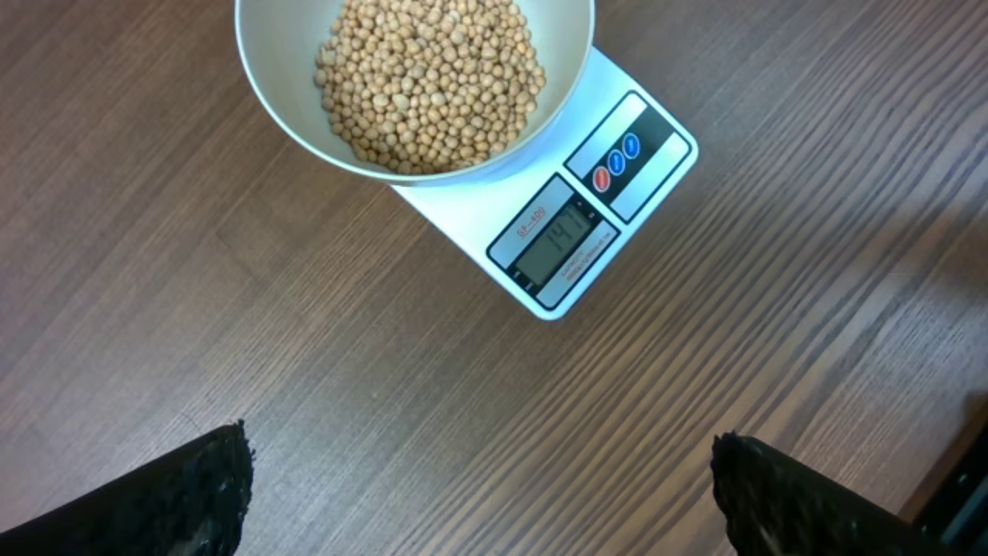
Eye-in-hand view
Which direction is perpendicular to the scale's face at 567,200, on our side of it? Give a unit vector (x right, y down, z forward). x=0.08, y=-0.03, z=-1.00
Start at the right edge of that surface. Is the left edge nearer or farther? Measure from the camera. nearer
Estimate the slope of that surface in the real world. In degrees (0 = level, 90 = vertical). 6°
